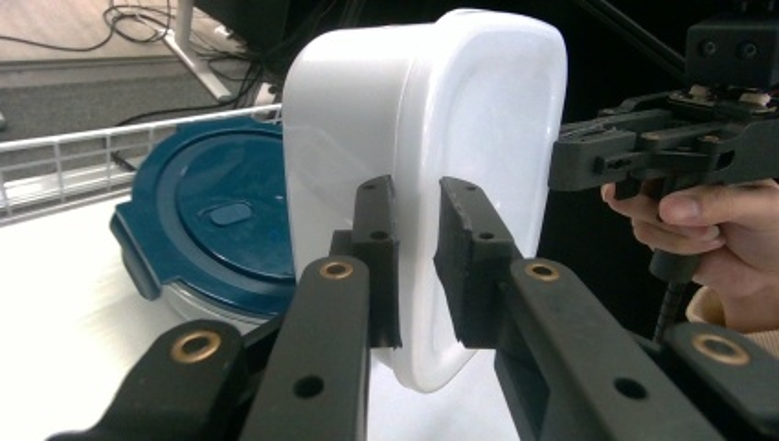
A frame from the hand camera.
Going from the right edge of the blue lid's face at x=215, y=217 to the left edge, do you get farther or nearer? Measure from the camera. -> nearer
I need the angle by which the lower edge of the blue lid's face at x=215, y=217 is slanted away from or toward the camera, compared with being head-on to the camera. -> toward the camera by 41°
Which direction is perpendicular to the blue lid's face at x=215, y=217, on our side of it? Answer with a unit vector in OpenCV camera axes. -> x=0.40, y=-0.64, z=-0.65
